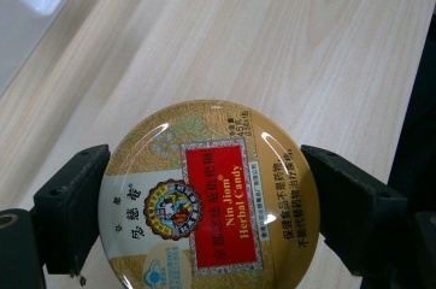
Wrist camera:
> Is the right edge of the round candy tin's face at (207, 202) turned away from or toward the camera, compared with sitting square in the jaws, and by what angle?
0°
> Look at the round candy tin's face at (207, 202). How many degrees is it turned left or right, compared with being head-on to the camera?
Right by 6°
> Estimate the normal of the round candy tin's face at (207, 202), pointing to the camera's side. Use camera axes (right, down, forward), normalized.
[0.14, -0.15, -0.98]
